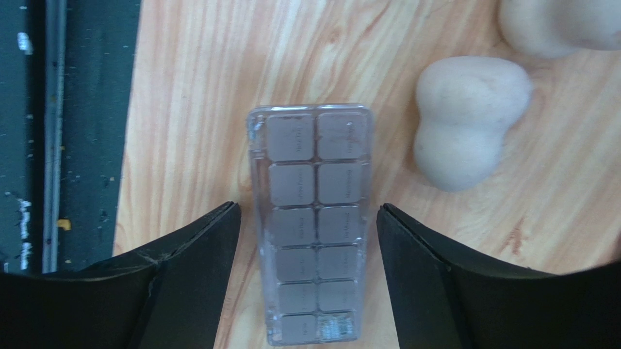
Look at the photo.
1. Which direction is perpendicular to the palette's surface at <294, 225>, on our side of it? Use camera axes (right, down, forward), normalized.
x=0.07, y=0.37, z=-0.93
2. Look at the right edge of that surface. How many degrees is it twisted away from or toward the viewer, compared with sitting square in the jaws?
4 degrees away from the viewer
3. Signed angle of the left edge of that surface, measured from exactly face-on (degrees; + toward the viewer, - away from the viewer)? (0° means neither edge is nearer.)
1
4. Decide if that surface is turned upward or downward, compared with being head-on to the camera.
Downward
